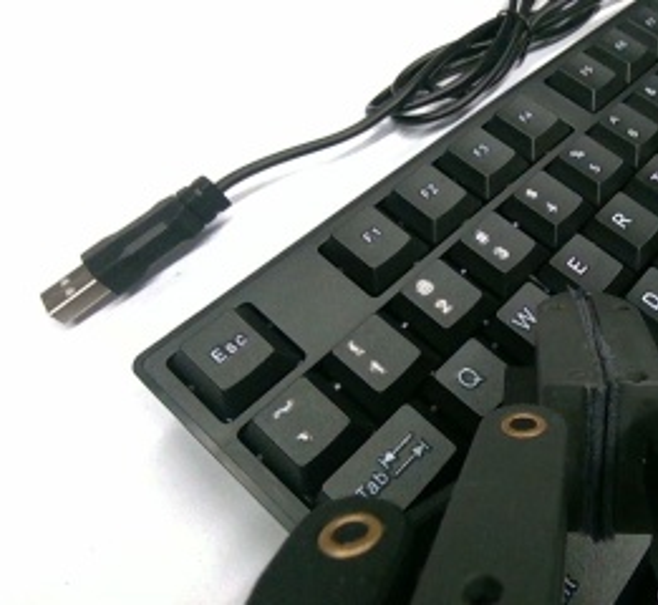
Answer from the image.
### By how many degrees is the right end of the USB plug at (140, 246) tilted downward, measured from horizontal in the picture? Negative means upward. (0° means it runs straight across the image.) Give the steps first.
Ends: right (217, 187); left (53, 314)
Result: -38

